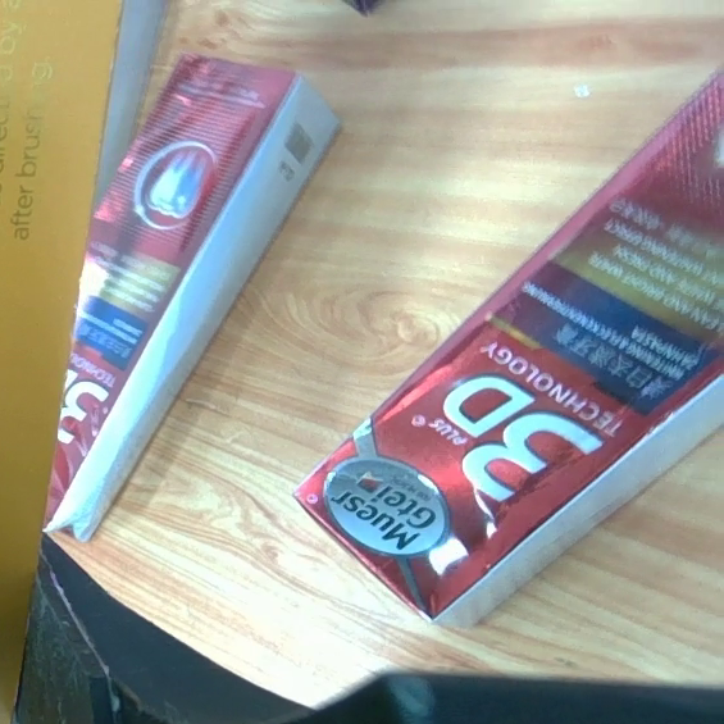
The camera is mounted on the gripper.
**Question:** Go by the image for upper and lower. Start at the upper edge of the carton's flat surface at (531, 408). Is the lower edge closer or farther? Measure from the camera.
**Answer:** closer

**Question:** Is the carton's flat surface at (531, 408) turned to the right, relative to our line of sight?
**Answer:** no

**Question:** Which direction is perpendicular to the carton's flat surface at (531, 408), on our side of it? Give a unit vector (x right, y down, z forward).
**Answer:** [-0.30, -0.24, -0.92]

